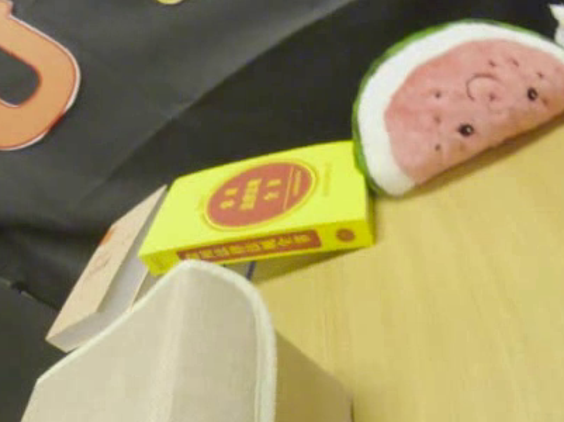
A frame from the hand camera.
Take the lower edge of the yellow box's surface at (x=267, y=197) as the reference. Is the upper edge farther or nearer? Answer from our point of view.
Farther.

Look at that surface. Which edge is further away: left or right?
Left.

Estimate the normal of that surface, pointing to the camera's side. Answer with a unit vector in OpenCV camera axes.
x=-0.32, y=-0.72, z=-0.61

